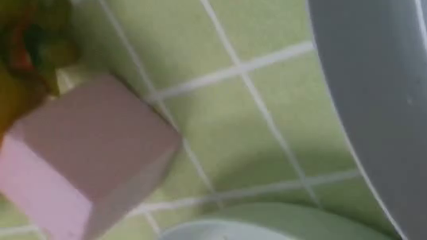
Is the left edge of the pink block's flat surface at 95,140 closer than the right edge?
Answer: yep
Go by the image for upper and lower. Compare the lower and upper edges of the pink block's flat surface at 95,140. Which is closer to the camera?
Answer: the lower edge
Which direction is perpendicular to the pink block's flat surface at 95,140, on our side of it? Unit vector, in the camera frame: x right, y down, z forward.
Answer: (0.26, -0.55, -0.79)
